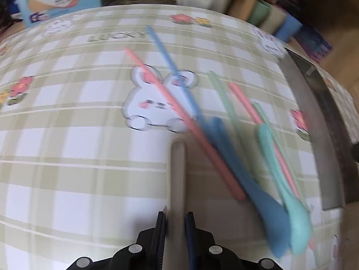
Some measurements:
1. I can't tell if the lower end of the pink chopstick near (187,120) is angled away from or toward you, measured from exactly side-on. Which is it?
toward me
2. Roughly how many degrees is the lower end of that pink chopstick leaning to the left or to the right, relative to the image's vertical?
to the right by 38 deg
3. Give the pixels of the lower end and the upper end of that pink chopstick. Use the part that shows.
(243,200) and (125,47)
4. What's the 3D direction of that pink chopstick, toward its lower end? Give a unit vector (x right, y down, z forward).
[0.55, 0.77, -0.33]
